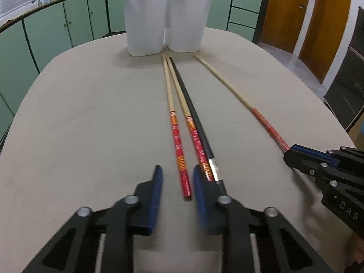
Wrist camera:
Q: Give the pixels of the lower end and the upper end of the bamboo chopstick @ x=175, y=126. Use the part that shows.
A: x=187, y=197 and x=163, y=54
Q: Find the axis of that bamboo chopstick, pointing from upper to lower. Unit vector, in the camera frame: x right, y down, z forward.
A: (0.15, 0.80, -0.59)
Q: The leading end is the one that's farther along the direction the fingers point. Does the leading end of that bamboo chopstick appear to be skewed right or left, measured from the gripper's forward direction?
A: left
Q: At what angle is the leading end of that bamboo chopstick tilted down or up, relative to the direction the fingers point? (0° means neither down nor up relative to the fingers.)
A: up by 37°
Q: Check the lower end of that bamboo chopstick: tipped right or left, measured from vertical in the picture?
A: right
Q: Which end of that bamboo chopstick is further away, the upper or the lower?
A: the upper end
